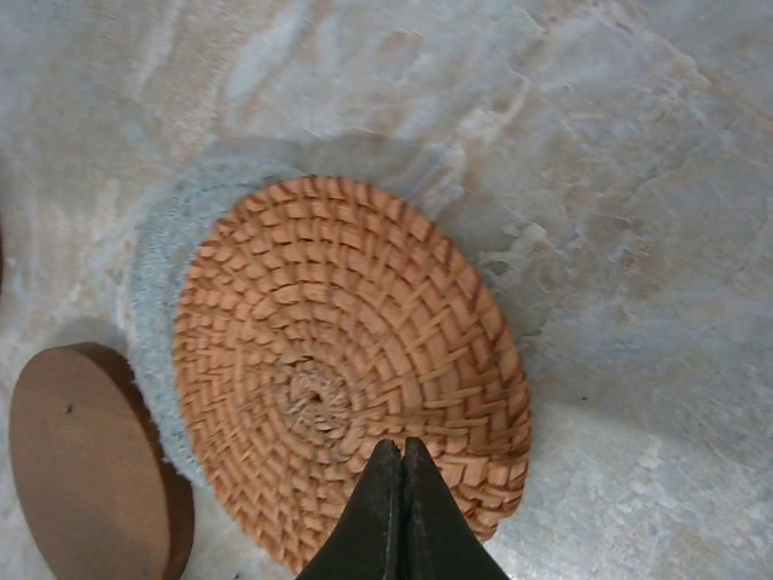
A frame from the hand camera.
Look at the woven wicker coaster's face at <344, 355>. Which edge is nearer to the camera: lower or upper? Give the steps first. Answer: Normal (right, down, forward): x=-0.48, y=0.09, z=-0.87
Result: The upper edge.
